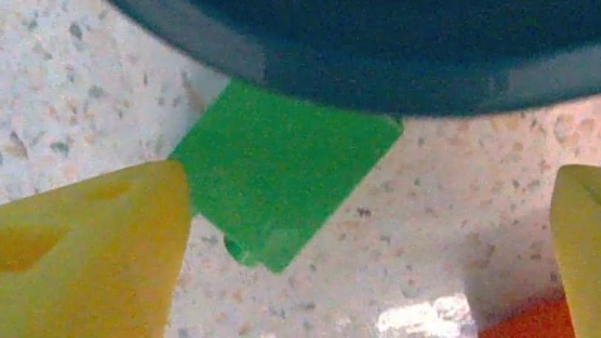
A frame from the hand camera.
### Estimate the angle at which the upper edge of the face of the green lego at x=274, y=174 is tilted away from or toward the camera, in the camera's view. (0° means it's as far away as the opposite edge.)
24 deg toward the camera

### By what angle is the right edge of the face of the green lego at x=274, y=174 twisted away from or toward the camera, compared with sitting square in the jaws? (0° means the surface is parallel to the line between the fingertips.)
0 deg

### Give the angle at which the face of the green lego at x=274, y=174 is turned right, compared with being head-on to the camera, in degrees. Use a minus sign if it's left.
-10

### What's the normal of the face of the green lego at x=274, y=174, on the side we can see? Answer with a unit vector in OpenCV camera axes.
(-0.11, 0.39, -0.91)

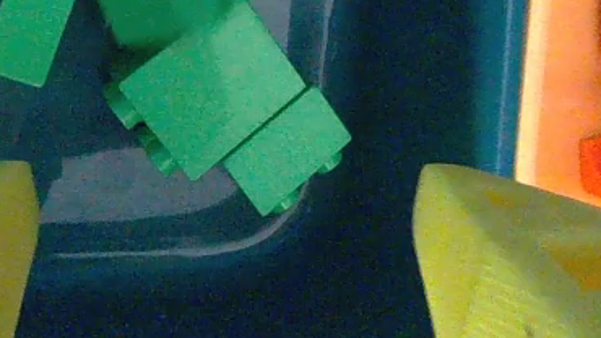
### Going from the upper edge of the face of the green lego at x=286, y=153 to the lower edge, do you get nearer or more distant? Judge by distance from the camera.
more distant

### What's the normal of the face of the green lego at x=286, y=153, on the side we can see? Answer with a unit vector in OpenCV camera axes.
(0.38, 0.30, -0.88)

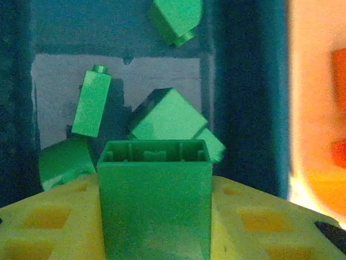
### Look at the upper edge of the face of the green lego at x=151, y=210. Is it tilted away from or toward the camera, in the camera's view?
toward the camera

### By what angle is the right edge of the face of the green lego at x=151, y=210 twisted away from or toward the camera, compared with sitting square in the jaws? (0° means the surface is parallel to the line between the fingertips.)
4 deg toward the camera

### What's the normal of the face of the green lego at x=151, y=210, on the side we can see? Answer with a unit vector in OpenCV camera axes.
(-0.02, 0.33, -0.95)

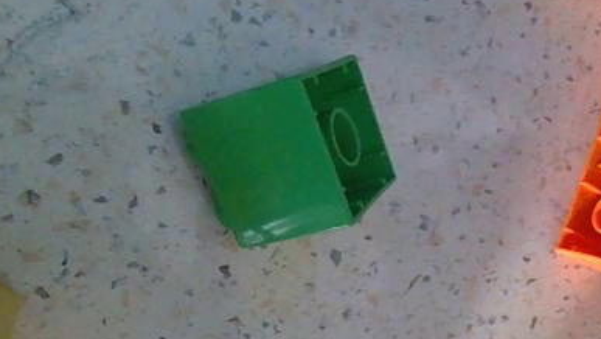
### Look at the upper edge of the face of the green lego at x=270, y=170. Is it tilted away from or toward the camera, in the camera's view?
toward the camera

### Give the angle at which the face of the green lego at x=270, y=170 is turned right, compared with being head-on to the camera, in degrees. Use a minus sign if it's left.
-30

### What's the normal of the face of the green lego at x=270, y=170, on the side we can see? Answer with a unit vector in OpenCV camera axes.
(-0.44, 0.28, -0.85)

